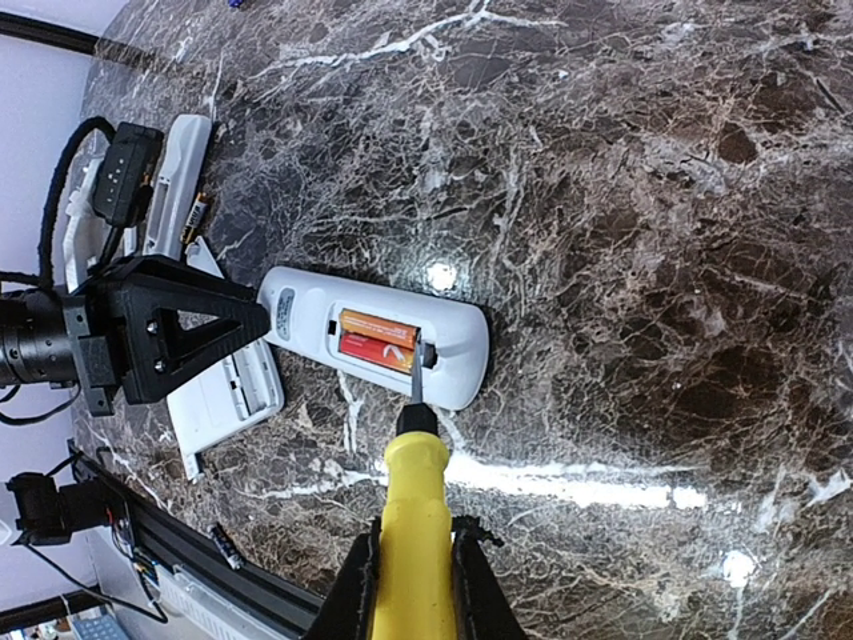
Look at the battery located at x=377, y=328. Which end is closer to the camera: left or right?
the right end
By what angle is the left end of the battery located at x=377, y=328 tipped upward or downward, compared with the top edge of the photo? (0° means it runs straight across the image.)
upward by 14°
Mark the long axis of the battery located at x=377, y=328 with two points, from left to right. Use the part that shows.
x=339, y=318 and x=416, y=338
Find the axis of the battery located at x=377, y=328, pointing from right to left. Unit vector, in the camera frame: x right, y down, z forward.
(-0.82, -0.18, 0.54)
